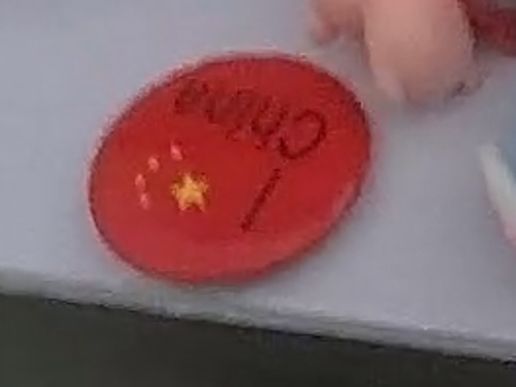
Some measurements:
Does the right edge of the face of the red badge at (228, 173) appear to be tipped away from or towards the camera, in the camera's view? towards
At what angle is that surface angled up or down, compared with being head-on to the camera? up by 37 deg
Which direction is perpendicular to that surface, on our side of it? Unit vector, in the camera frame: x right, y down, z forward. x=-0.25, y=-0.57, z=-0.78
